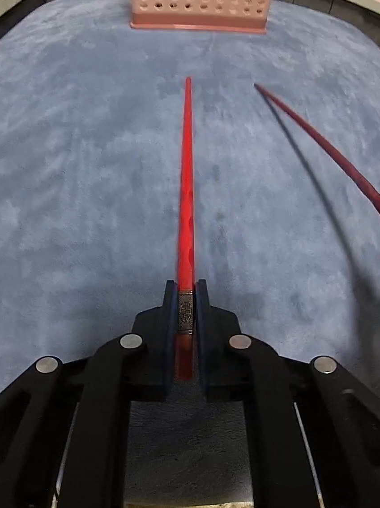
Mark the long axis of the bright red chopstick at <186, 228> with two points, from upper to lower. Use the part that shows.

<187, 77> and <185, 379>

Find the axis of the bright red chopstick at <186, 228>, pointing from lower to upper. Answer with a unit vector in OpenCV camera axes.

x=0.00, y=-0.89, z=0.45

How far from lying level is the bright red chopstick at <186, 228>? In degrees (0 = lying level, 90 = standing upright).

6°.

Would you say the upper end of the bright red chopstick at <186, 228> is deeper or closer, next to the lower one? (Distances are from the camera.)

Deeper.

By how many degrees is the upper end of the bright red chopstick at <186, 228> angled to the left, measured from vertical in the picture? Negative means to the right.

0

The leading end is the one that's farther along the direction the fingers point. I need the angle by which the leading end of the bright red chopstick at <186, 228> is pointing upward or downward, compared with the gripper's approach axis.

Upward by 40°.

